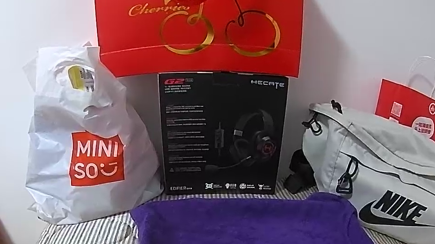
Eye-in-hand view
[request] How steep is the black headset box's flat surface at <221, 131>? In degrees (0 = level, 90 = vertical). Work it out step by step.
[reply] Normal (right, down, forward): [0.09, 0.25, -0.96]
Up: [0.01, -0.98, -0.22]
Result: 88°
